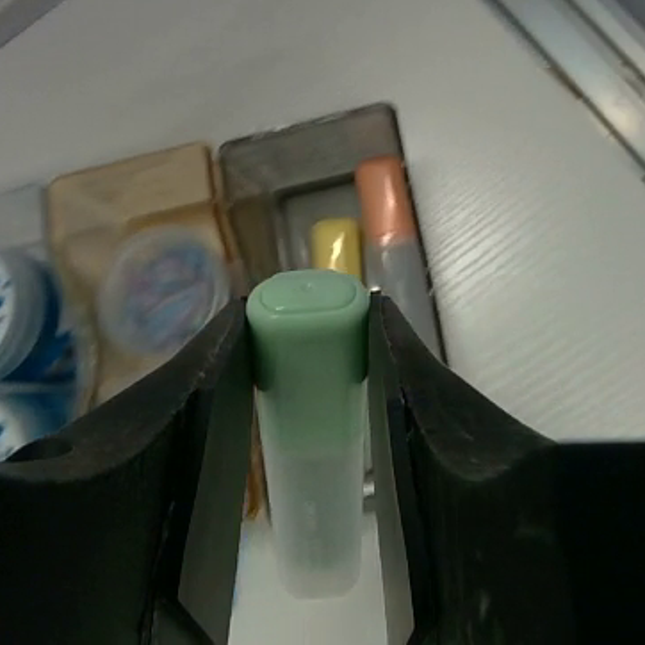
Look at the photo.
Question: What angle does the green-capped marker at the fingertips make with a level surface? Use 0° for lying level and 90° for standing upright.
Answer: 45°.

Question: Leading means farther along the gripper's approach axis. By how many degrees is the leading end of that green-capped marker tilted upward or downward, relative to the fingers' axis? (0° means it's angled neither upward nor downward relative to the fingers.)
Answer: 71° upward.

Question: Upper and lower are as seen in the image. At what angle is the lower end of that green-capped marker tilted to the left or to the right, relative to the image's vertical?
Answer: 3° to the right.

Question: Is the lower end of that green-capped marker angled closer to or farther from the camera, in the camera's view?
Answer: Farther from the camera.

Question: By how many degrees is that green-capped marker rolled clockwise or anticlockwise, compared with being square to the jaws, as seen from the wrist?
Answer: 1° anticlockwise.

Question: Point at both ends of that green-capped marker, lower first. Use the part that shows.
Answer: (x=321, y=597) and (x=301, y=269)

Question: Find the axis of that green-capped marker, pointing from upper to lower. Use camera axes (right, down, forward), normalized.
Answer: (0.03, 0.77, 0.63)

